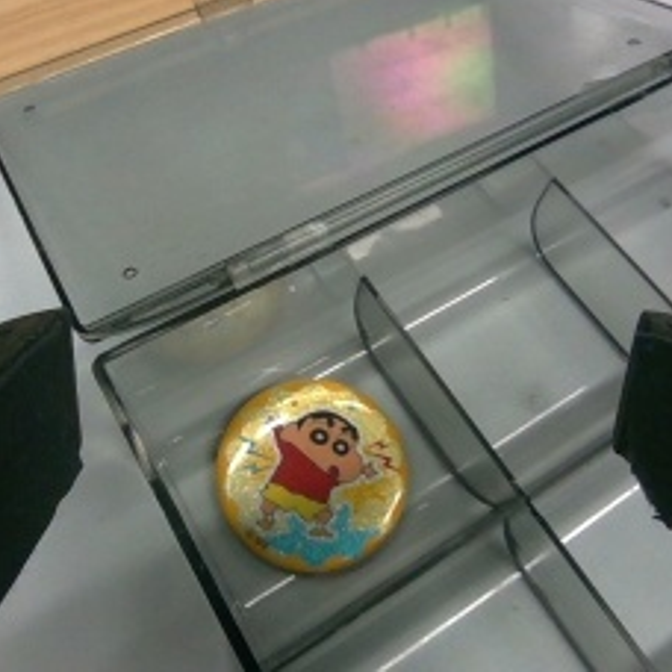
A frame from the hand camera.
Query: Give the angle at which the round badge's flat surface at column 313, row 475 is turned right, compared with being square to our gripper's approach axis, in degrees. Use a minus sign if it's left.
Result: -2
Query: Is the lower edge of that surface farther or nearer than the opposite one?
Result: Nearer
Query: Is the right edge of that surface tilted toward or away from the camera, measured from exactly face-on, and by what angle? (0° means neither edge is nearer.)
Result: Away from the camera by 1°
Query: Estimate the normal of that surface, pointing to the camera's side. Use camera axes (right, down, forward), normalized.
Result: [0.04, -0.38, -0.92]
